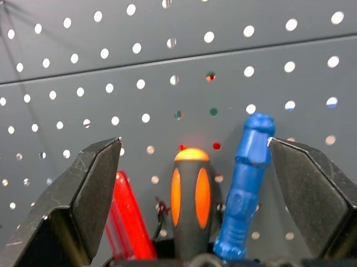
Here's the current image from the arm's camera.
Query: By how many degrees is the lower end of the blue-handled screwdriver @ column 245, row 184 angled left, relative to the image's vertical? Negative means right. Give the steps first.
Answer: Ends: lower column 227, row 260; upper column 261, row 113
Result: 13
